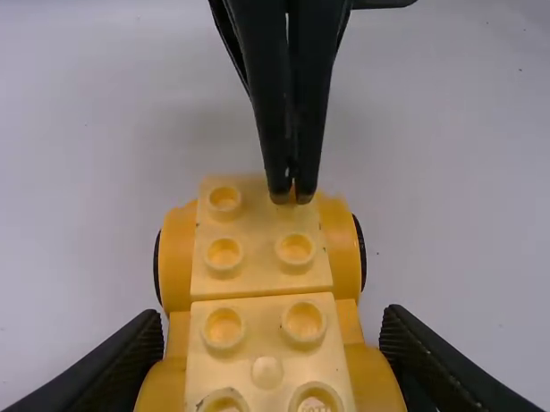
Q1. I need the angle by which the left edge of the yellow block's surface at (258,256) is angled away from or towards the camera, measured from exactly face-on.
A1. away by 2 degrees

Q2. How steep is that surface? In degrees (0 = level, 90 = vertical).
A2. 4 degrees

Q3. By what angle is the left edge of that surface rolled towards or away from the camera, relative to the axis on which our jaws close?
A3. 0 degrees

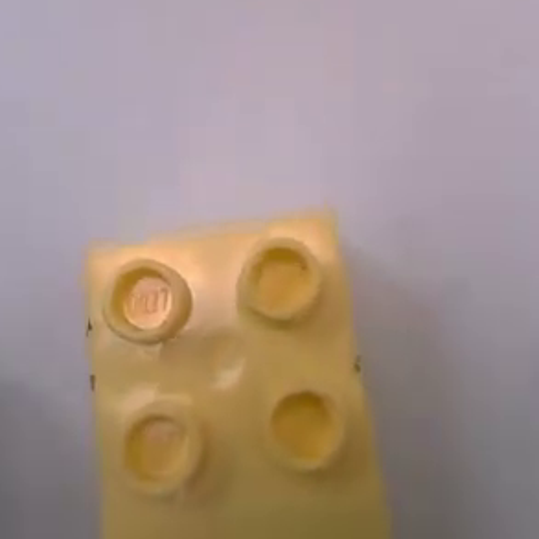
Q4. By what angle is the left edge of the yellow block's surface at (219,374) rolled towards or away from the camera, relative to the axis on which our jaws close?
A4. towards by 5 degrees

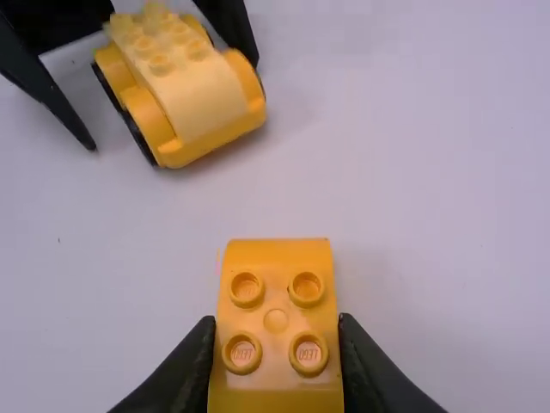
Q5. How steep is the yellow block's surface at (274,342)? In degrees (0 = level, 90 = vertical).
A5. 6 degrees

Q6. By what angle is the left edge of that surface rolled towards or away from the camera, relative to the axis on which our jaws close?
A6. away by 5 degrees

